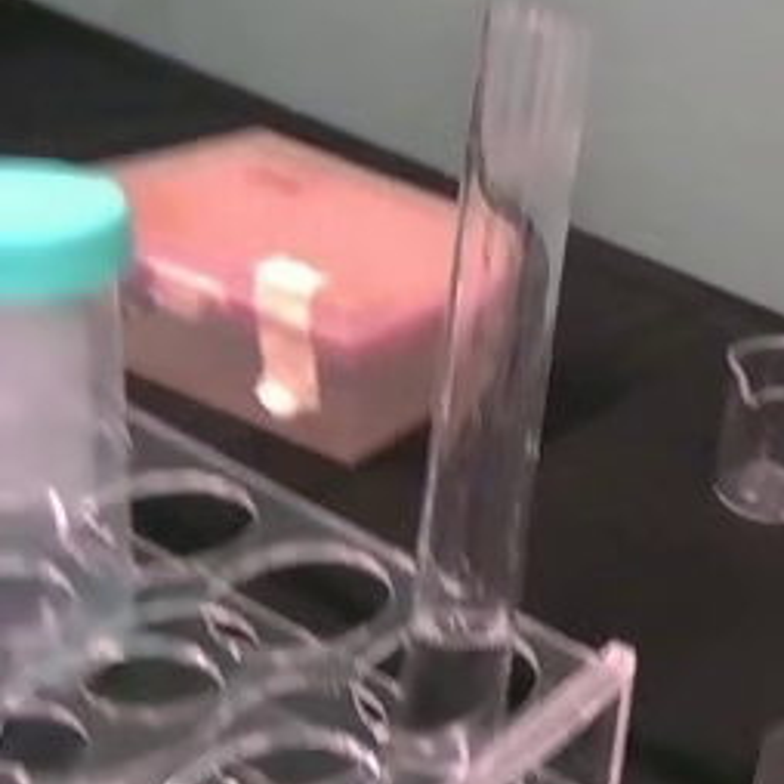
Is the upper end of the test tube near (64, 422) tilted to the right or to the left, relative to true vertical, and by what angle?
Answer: 5 degrees right
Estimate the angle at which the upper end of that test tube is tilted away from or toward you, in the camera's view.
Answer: 30 degrees toward
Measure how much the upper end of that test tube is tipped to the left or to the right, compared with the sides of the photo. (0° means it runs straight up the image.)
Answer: 0 degrees
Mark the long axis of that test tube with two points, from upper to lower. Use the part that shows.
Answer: (65, 162) and (62, 688)
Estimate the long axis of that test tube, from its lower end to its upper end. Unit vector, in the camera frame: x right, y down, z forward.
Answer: x=0.07, y=-0.89, z=-0.46
